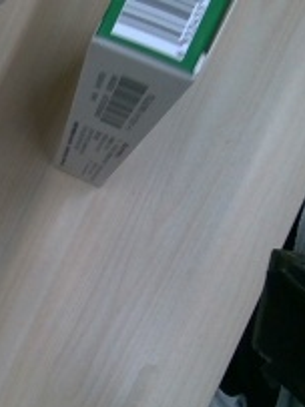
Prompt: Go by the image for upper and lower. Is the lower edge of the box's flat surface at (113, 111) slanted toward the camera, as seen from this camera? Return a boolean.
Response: False

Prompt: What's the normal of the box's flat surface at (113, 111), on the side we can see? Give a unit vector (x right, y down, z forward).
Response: (-0.36, 0.90, -0.24)

